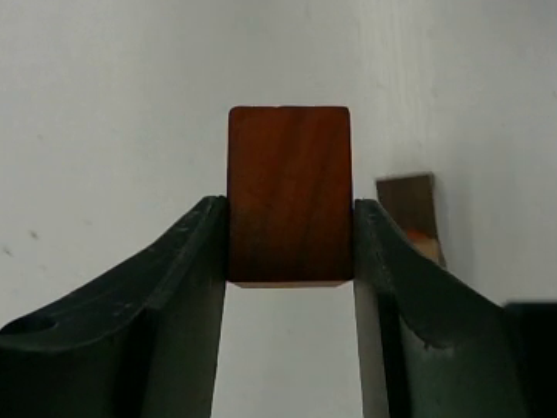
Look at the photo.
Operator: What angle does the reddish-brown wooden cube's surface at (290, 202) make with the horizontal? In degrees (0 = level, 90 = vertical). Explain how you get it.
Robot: Normal (right, down, forward): x=-0.03, y=-0.11, z=-0.99
Up: x=-0.37, y=-0.01, z=-0.93
Result: 21°
